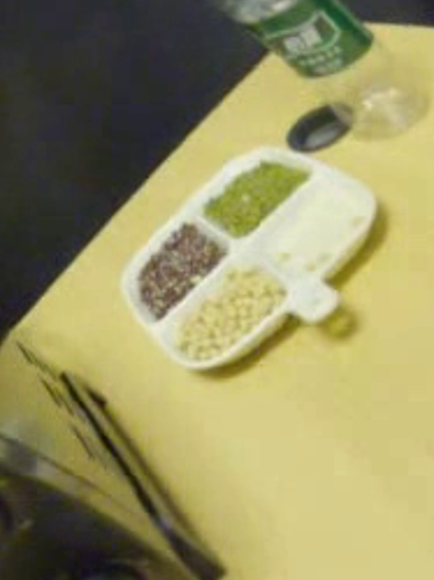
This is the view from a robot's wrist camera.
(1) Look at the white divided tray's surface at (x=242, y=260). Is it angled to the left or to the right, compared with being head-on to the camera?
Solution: left
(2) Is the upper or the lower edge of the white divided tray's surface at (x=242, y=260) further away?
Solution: upper
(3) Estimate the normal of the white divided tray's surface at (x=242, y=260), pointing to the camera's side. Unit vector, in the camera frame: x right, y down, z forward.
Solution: (-0.60, -0.55, -0.59)
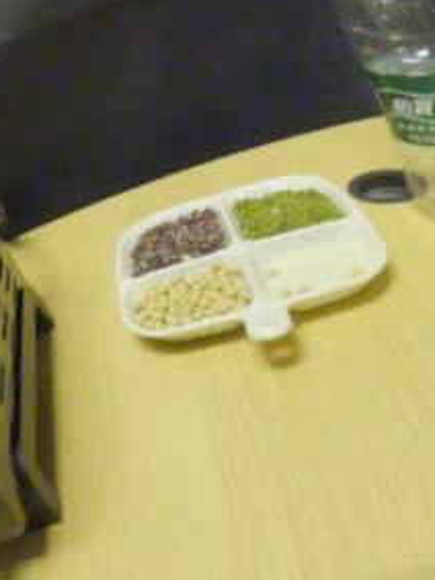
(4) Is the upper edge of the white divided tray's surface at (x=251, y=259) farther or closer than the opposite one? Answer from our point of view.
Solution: farther
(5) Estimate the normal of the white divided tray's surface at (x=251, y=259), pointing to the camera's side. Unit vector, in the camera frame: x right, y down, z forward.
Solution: (-0.32, -0.75, -0.58)
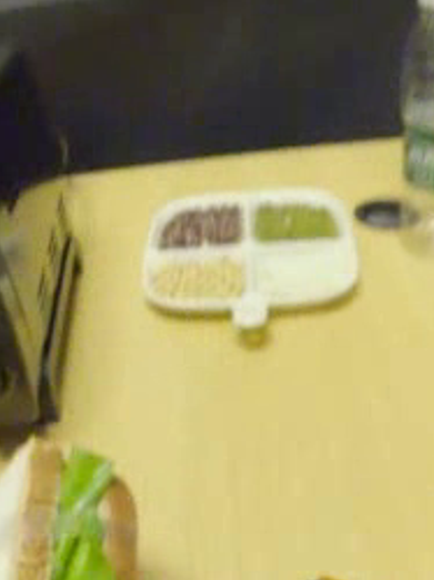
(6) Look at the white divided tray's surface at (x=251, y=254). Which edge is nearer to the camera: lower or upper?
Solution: lower
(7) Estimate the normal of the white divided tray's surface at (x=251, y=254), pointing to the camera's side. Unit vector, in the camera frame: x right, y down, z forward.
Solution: (-0.11, -0.77, -0.63)
